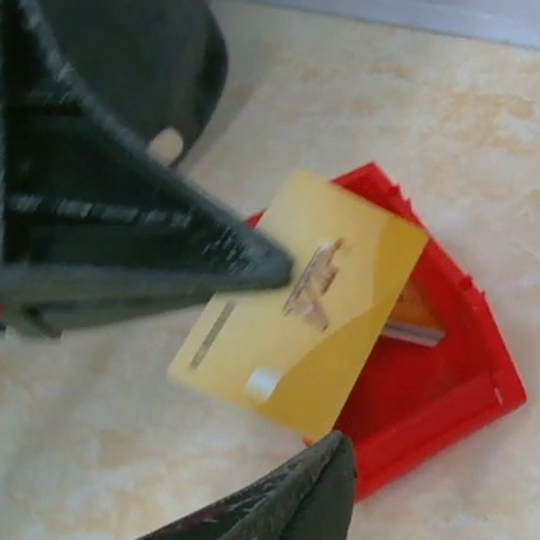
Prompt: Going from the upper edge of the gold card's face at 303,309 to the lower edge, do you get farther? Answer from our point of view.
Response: No

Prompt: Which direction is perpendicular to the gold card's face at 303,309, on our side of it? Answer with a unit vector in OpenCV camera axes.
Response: (-0.06, -0.38, -0.93)

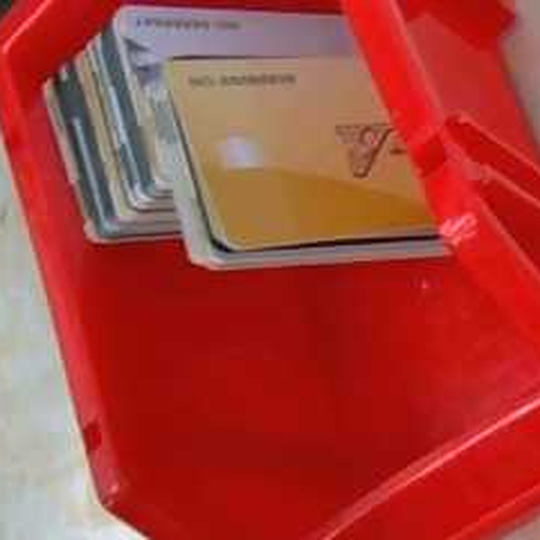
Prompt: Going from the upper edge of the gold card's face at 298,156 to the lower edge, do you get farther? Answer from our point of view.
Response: No

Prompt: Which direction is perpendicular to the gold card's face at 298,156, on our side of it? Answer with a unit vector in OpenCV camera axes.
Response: (0.05, -0.54, -0.84)

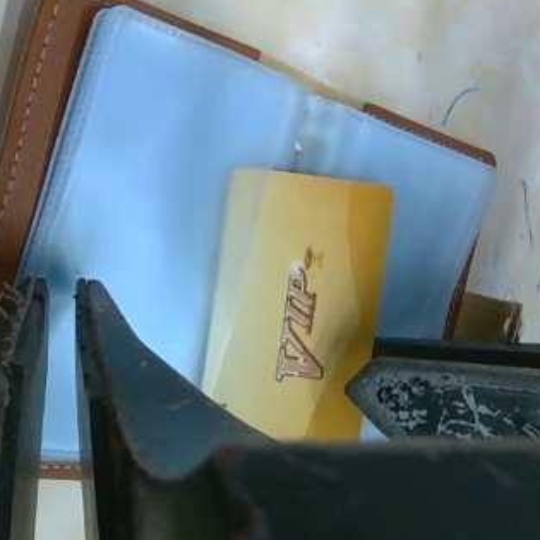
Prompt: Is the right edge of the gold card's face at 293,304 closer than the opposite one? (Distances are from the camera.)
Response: No

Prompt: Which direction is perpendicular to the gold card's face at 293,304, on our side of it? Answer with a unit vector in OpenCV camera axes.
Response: (0.63, 0.18, -0.75)

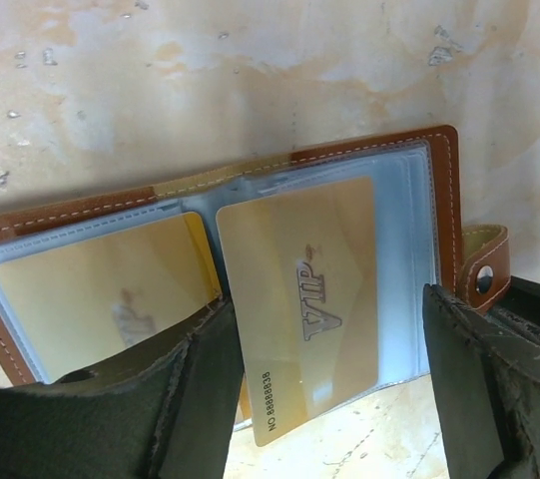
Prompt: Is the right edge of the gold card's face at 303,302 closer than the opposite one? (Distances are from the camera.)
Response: No

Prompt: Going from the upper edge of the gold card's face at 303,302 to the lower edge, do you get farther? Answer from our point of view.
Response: Yes

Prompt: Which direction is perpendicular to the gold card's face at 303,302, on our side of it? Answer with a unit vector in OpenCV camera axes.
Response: (0.32, 0.26, -0.91)

